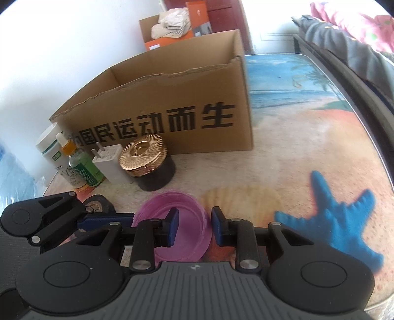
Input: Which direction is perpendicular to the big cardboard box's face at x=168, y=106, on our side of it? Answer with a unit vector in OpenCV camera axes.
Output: [-0.18, 0.76, -0.62]
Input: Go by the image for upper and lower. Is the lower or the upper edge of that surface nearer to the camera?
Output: Upper
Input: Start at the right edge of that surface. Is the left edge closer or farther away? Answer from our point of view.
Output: Farther away
